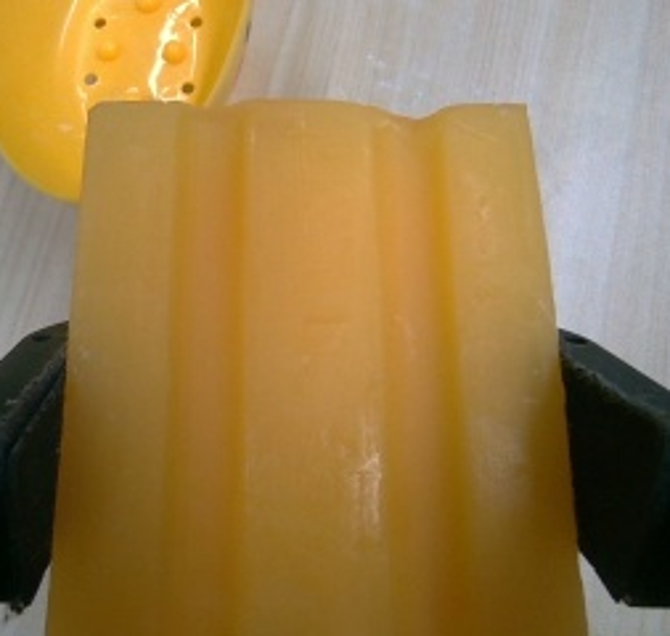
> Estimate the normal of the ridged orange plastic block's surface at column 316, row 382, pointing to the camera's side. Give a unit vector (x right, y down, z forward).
x=0.14, y=-0.18, z=-0.97
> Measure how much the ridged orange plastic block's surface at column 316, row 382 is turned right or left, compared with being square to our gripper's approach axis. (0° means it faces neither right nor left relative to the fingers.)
0°
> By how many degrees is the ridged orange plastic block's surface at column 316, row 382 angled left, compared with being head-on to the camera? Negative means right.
-6
